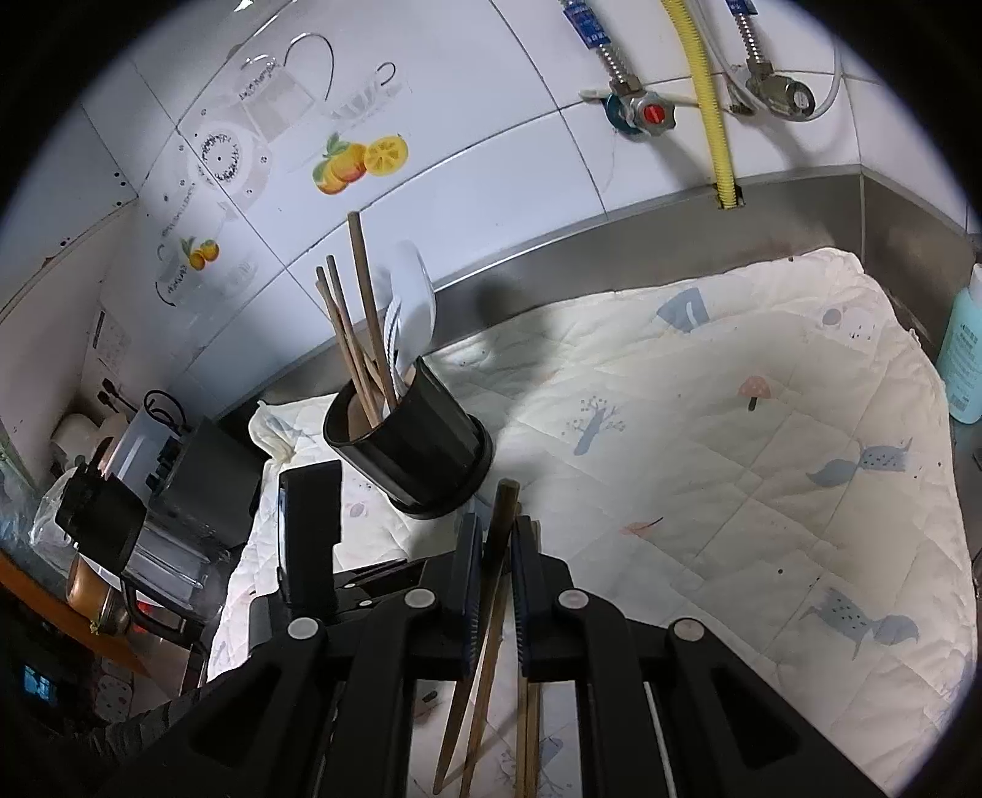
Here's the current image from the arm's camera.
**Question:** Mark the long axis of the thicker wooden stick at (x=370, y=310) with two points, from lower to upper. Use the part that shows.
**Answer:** (x=393, y=409) and (x=352, y=211)

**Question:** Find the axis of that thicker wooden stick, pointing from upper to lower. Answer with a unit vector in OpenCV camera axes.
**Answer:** x=0.05, y=0.81, z=0.58

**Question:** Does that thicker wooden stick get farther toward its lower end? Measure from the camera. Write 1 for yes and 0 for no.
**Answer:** 1

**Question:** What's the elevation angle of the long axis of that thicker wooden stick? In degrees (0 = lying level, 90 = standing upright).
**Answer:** 64°.

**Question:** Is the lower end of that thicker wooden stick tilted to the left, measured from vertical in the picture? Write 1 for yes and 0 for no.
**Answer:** 0

